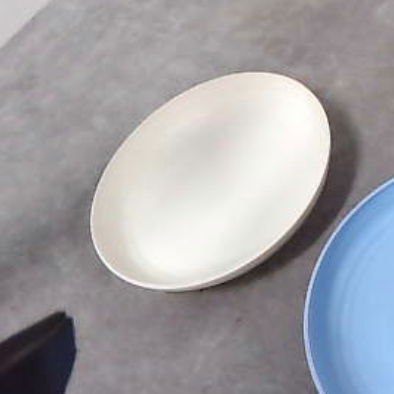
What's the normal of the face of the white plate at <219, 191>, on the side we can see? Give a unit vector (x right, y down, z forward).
[-0.54, -0.58, -0.62]
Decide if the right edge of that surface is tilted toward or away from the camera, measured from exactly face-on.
toward
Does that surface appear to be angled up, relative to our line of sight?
yes
